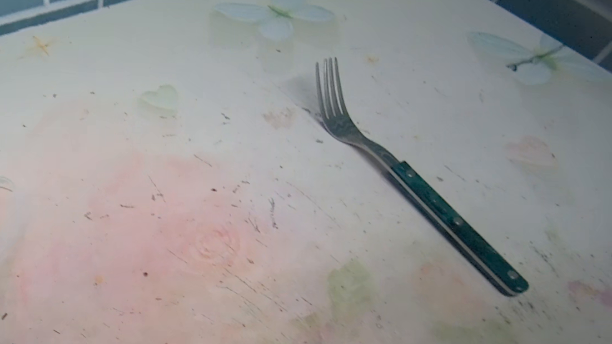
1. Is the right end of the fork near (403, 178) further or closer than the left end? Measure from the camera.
closer
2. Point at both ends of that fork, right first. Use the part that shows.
(522, 292) and (300, 81)
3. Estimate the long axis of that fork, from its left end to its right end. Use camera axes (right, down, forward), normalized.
(0.59, 0.66, -0.46)
